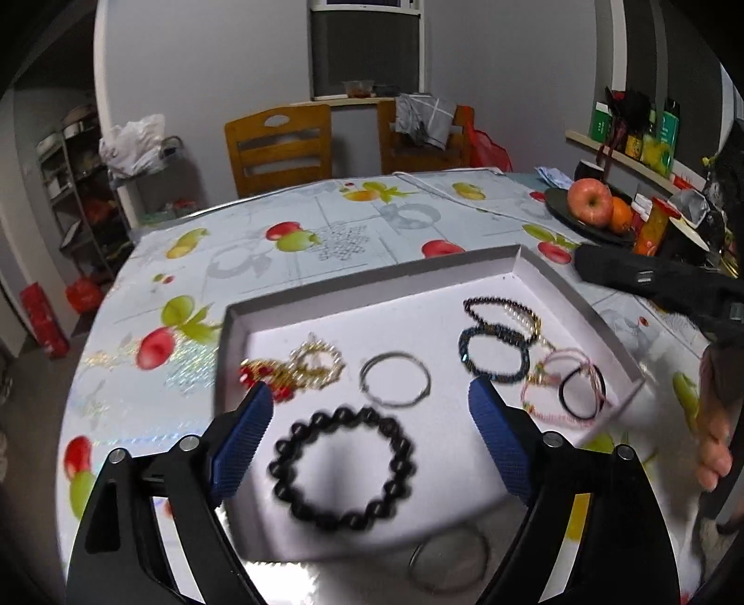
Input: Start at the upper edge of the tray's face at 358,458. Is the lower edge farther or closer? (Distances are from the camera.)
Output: Closer.
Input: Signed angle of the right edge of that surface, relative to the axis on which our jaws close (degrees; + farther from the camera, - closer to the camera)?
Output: -1
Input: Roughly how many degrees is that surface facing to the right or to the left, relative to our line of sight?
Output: 3 degrees to the left.
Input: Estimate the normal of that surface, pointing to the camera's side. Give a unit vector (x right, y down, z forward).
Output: [-0.01, -0.73, -0.68]
